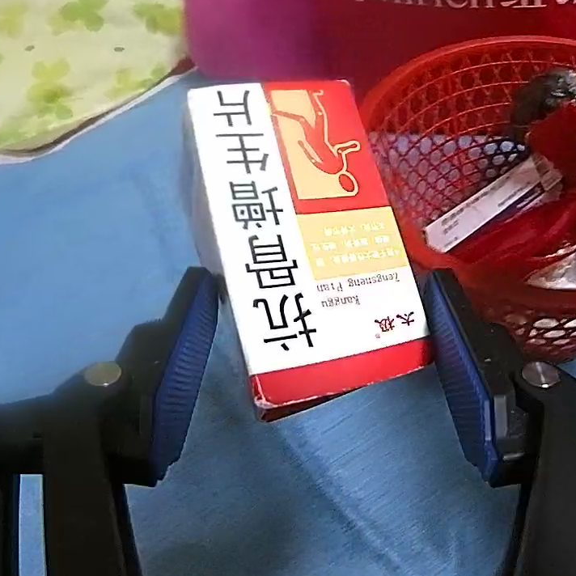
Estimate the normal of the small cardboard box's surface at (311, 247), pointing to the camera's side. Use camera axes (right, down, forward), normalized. [0.26, -0.25, -0.93]
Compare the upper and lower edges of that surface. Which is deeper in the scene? the upper edge
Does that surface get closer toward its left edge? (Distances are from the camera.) yes
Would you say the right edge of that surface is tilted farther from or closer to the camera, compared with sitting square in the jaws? farther from the camera
